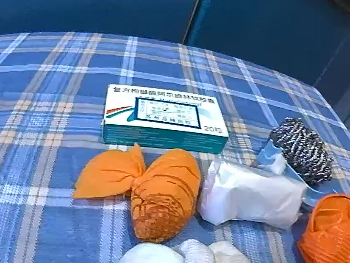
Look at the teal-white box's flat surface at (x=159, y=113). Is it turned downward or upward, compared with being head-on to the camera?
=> Upward.
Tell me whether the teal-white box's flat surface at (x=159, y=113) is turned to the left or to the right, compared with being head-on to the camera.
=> To the right.
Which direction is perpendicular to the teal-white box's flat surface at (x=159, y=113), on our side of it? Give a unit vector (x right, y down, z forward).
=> x=0.24, y=-0.71, z=-0.66
